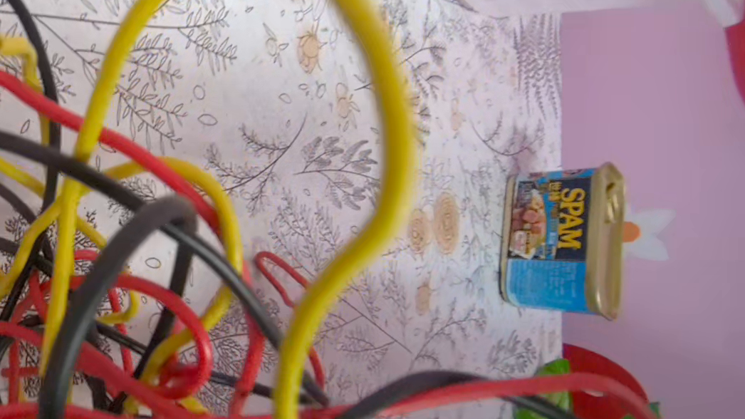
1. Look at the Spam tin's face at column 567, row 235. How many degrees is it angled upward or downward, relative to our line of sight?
Upward by 13 deg
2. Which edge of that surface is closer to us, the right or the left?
The right edge
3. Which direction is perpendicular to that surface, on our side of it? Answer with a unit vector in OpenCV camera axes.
[-0.38, -0.26, -0.89]
